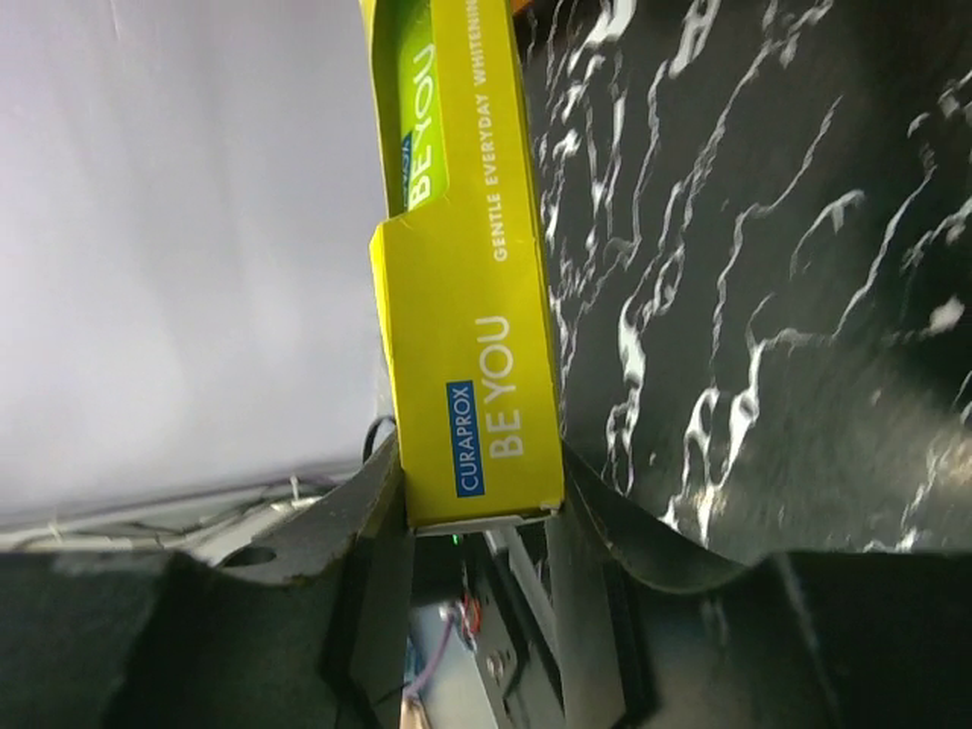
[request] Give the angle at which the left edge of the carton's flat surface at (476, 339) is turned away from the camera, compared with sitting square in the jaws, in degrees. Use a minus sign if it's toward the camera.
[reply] 1
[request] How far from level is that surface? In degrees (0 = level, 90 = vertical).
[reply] 68 degrees
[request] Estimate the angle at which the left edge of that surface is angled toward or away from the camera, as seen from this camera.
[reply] Away by 2 degrees
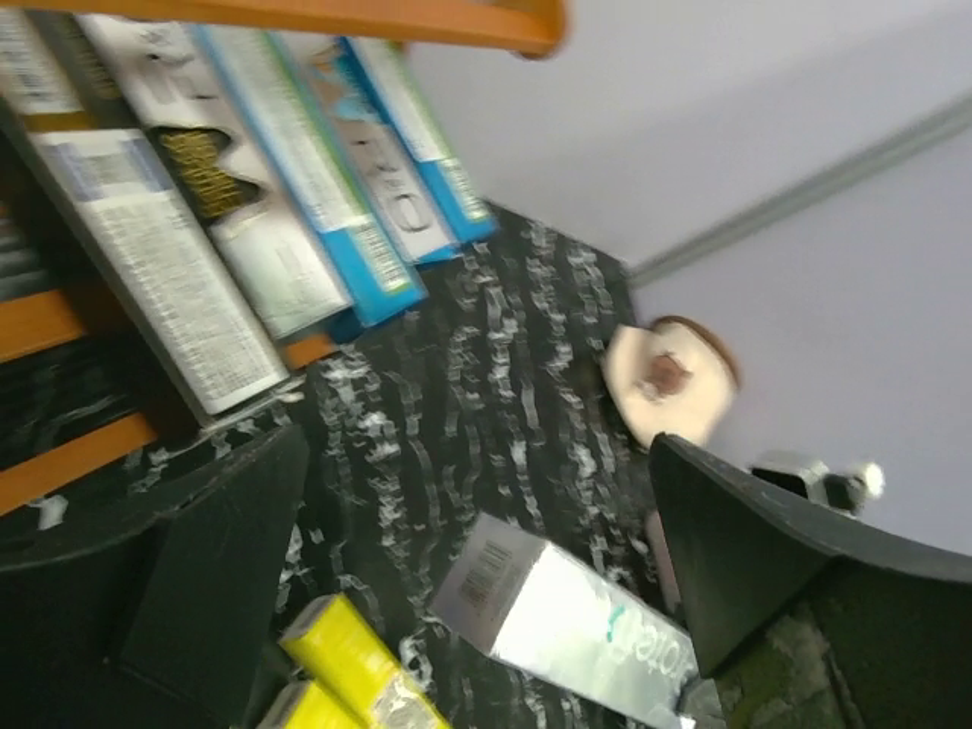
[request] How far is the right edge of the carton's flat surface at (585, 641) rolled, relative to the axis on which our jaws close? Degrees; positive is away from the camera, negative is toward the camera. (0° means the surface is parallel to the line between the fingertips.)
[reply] 39
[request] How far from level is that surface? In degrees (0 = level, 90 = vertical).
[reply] 27 degrees
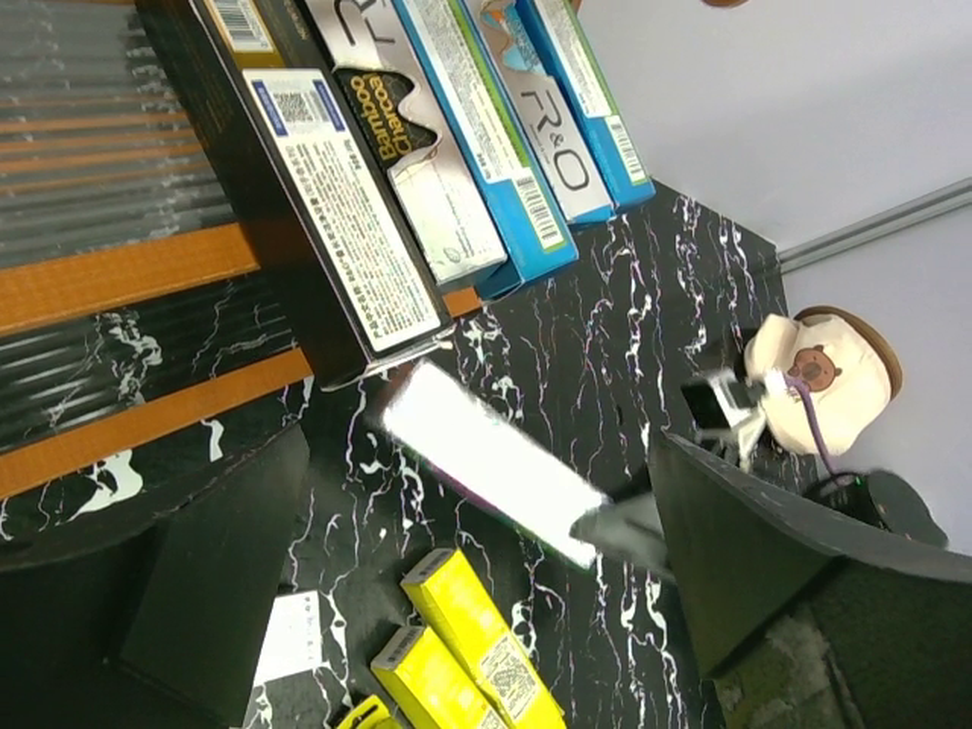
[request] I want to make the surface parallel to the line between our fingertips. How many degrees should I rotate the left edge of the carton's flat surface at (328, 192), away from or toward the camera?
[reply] Turn it away from the camera by 37 degrees
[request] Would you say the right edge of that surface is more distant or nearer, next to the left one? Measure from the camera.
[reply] More distant
